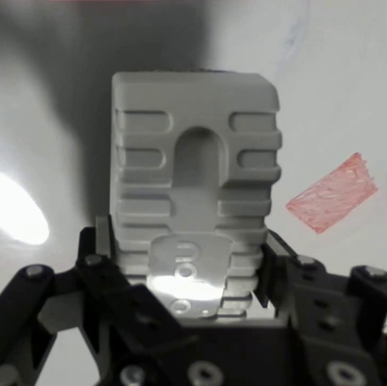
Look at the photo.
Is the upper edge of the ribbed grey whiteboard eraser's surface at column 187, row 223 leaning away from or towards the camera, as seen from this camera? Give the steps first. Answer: Normal (right, down, forward): x=0.27, y=0.33, z=-0.90
Result: Towards
